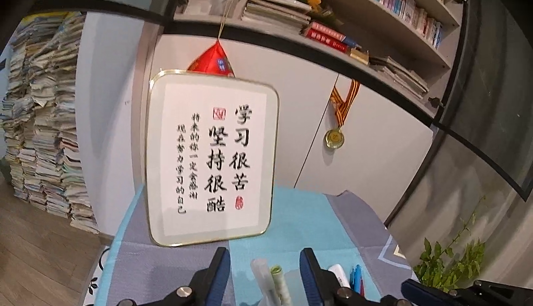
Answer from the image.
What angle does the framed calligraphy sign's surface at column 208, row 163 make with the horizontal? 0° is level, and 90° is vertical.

64°

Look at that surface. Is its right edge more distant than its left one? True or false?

true

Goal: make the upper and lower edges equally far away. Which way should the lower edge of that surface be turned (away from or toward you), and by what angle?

turn it 4° toward me

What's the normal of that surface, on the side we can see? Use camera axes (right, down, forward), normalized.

x=0.49, y=0.04, z=-0.87

